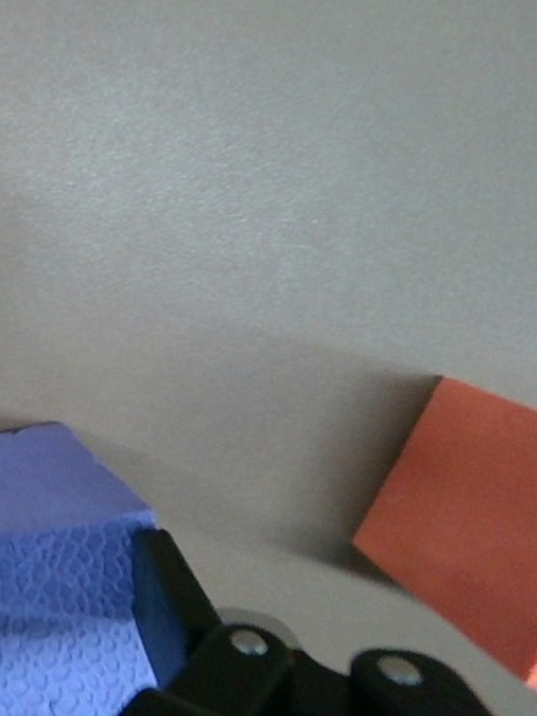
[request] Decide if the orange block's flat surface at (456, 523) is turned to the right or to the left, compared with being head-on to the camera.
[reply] To the left.
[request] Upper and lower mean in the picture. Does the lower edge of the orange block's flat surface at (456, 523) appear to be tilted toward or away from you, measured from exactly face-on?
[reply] Toward me.
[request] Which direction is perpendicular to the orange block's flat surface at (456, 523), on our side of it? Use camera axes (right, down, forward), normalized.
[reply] [-0.73, -0.32, -0.61]
